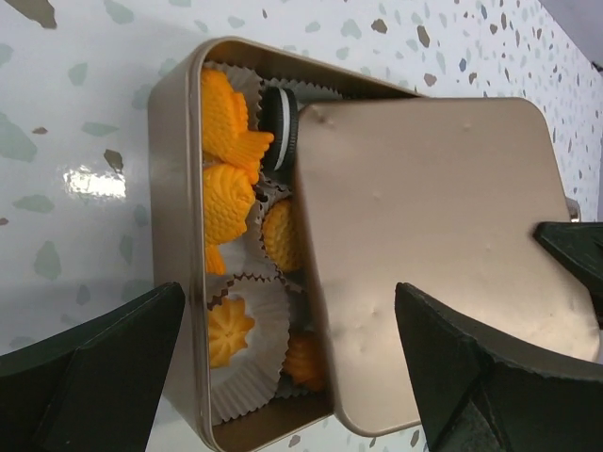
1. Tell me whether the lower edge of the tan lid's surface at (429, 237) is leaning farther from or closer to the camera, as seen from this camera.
closer
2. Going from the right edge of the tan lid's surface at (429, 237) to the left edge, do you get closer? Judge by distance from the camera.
yep
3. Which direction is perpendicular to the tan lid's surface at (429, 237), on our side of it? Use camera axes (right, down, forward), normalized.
[0.27, -0.15, -0.95]
